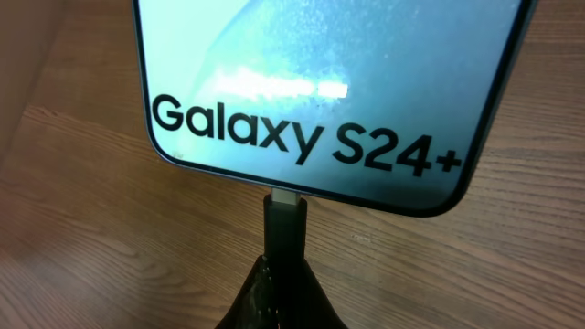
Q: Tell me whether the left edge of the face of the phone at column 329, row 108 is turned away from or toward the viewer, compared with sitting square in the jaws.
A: Away.
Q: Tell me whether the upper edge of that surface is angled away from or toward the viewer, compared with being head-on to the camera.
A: Toward.
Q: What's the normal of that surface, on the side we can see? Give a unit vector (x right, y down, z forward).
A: [-0.22, 0.37, -0.90]
